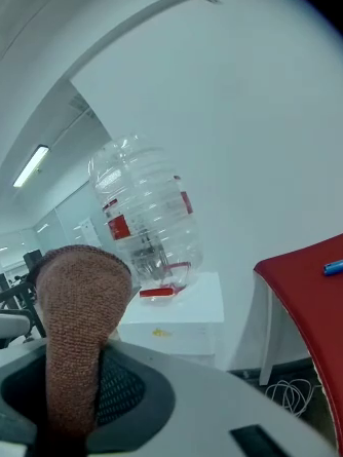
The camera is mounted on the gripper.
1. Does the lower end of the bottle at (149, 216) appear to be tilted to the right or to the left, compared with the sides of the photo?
to the right
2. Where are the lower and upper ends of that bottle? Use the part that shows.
(175, 295) and (112, 140)
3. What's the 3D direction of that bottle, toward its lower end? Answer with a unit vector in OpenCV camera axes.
[0.33, 0.93, 0.12]
